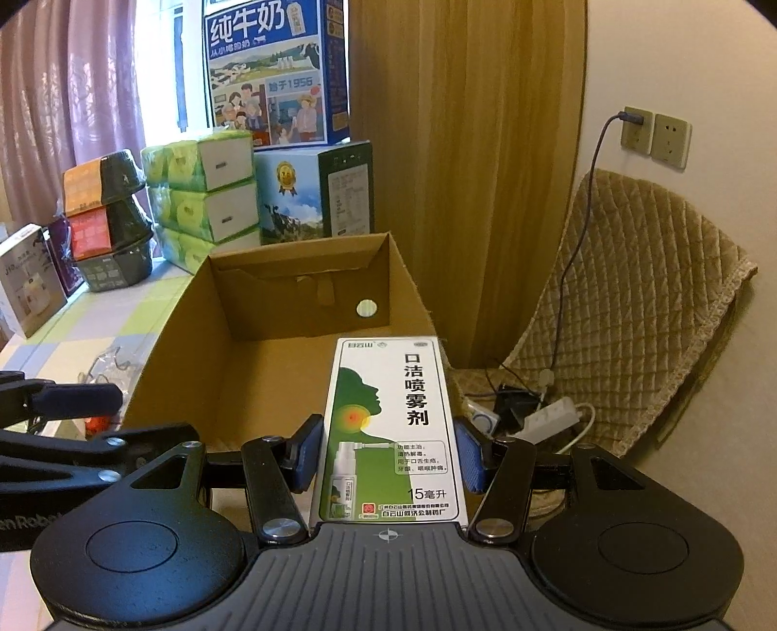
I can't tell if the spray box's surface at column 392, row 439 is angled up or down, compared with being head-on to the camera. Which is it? up
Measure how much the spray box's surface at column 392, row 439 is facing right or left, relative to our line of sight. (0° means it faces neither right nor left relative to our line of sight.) 0°
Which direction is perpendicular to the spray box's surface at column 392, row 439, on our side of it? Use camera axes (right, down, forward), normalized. (-0.01, -0.77, -0.63)
